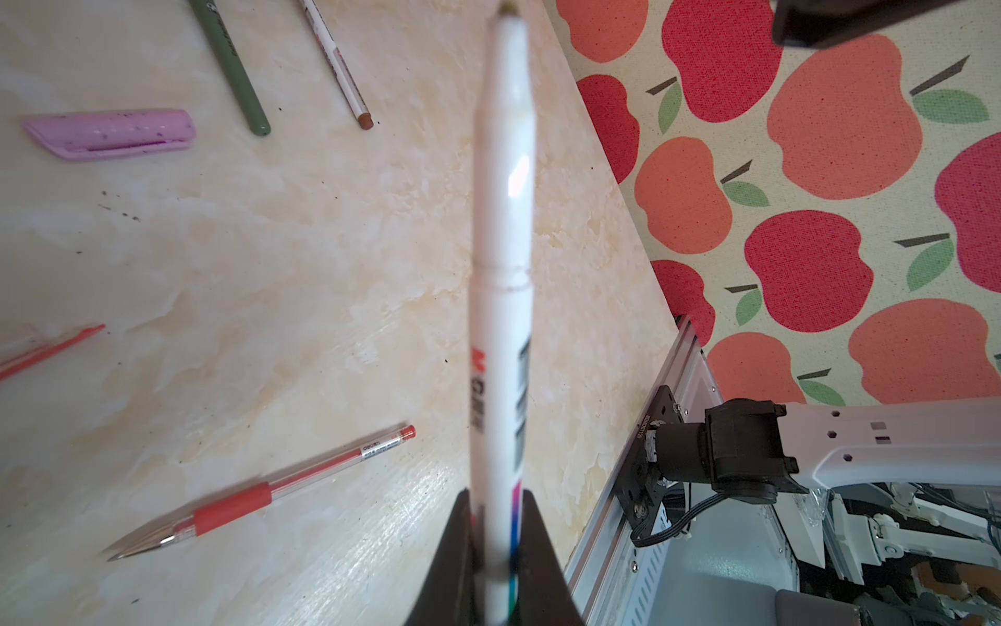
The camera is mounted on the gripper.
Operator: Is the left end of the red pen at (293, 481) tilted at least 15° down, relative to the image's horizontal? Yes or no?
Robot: Yes.
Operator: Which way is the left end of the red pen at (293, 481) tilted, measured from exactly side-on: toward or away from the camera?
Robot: Toward the camera.
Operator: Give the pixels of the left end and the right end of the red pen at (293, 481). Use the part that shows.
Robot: (108, 560) and (415, 429)
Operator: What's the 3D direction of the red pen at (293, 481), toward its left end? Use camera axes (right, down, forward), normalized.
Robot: (-0.67, 0.11, -0.73)
